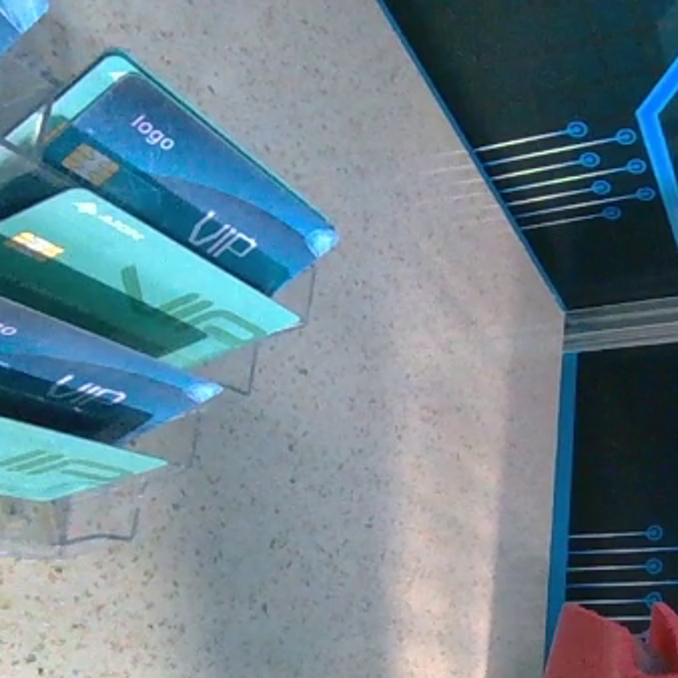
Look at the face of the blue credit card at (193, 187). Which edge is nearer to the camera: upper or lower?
upper

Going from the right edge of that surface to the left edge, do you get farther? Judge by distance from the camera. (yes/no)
no

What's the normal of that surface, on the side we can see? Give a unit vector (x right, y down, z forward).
[0.44, 0.67, -0.60]

